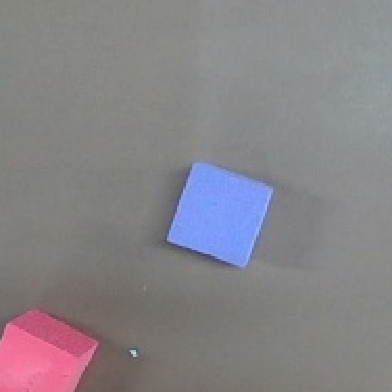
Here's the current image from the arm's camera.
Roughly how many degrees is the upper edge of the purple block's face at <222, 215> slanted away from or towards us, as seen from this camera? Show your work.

Normal (right, down, forward): [-0.15, 0.02, -0.99]
Result: Towards by 3°

